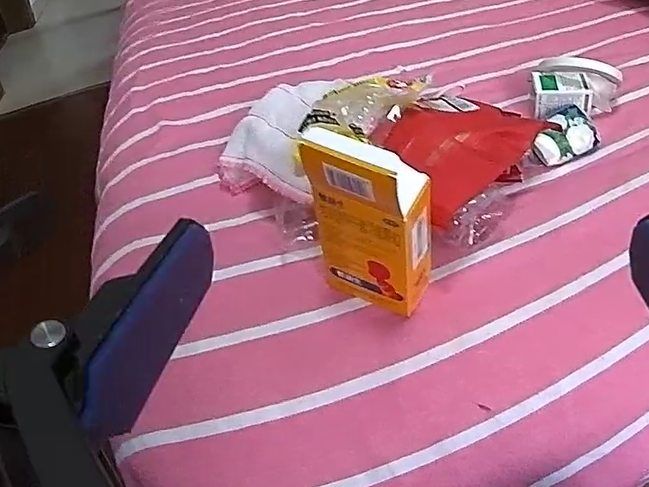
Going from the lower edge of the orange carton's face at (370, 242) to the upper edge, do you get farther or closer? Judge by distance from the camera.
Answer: closer
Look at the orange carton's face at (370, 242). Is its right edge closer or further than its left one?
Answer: closer
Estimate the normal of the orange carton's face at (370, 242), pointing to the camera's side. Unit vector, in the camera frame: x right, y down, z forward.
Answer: x=-0.53, y=0.68, z=-0.51
